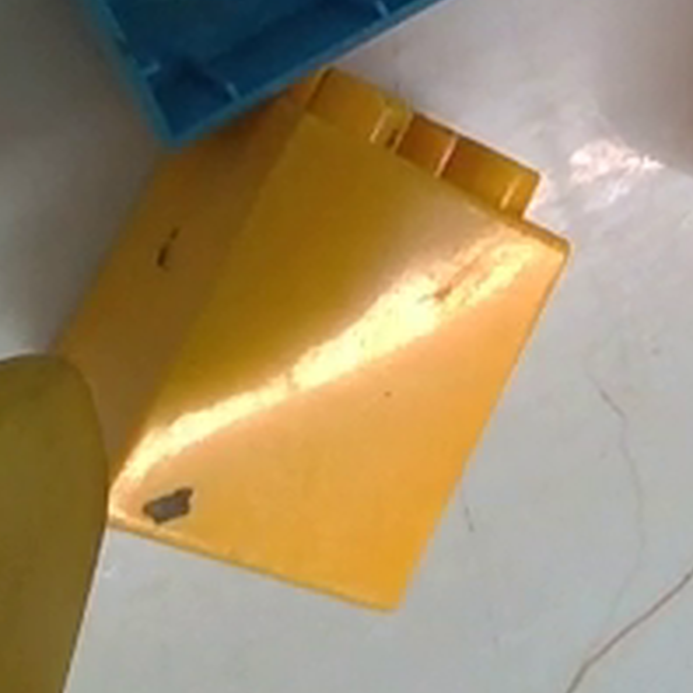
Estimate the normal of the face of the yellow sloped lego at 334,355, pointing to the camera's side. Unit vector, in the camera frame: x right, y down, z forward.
x=0.33, y=0.33, z=-0.88
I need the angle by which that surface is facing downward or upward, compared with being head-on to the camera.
21 degrees down
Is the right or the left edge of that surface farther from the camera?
Right
